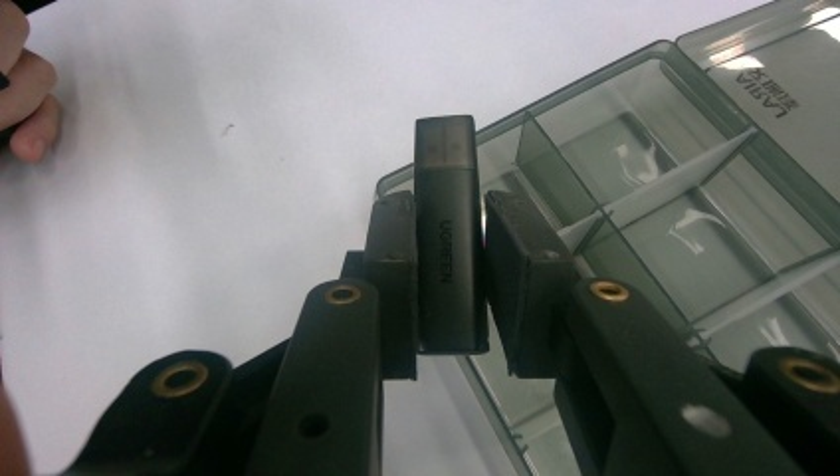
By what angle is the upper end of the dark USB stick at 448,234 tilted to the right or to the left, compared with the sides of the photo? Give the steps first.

Ends: upper 444,117; lower 452,352
Result: left by 2°

